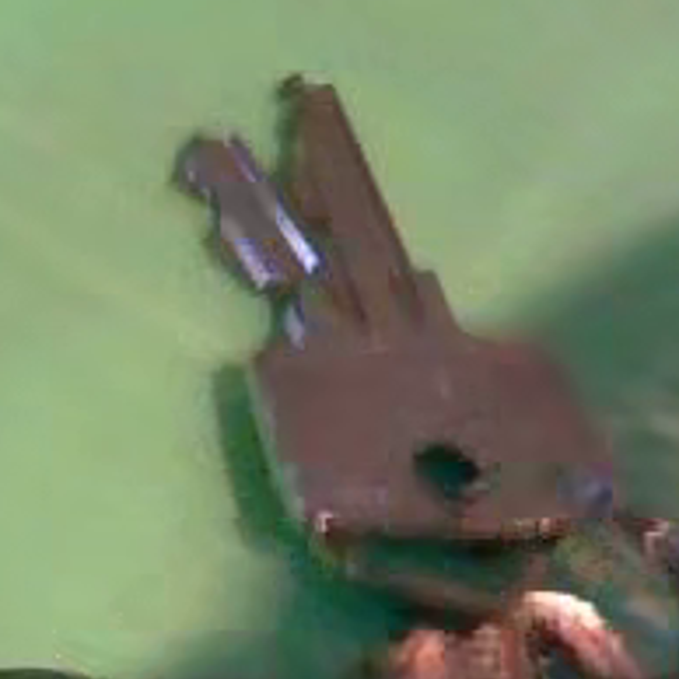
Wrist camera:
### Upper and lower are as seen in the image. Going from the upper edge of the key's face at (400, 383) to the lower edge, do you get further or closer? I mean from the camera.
closer

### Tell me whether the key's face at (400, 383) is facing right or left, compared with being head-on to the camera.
right

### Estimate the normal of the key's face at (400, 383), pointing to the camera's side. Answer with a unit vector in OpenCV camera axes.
(0.40, -0.64, -0.66)

